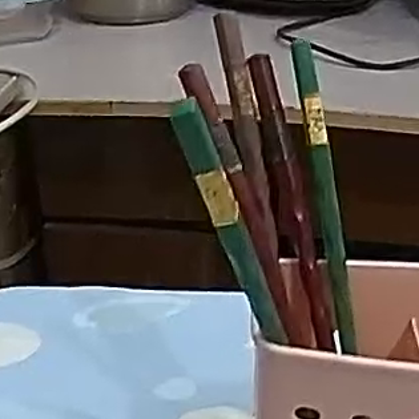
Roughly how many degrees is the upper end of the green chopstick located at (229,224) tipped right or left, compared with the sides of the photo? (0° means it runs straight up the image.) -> 22 degrees left
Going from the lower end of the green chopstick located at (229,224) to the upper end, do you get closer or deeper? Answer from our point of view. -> closer
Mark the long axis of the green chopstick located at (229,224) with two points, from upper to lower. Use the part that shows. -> (179,101) and (278,347)
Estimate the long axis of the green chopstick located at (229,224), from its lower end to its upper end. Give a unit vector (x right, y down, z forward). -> [-0.29, -0.70, -0.65]
